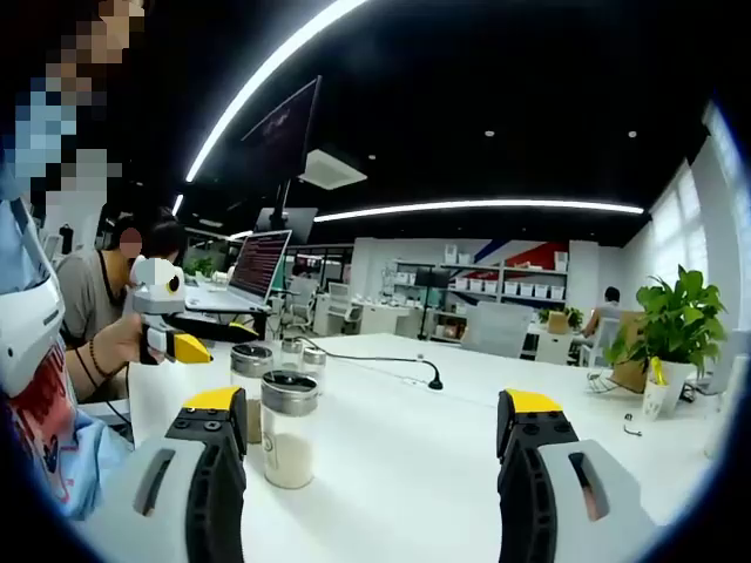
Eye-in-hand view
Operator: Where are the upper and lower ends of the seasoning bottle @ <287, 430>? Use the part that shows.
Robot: <290, 371> and <287, 488>
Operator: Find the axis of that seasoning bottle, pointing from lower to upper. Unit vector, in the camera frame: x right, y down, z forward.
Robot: [0.15, -0.99, 0.06]
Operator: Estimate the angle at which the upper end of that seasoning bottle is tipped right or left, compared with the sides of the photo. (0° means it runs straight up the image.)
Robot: 2° right.
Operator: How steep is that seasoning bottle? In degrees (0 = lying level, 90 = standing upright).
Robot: 89°.
